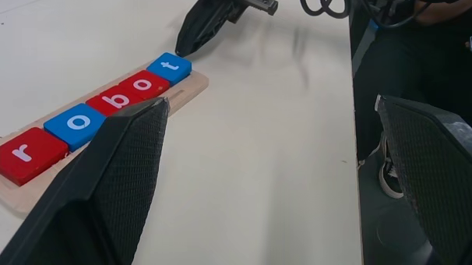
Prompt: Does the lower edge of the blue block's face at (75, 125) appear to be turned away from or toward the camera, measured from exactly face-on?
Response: Toward.

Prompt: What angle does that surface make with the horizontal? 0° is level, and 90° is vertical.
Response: 3°.

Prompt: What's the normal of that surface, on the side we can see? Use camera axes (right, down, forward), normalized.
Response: x=0.14, y=-0.75, z=-0.64

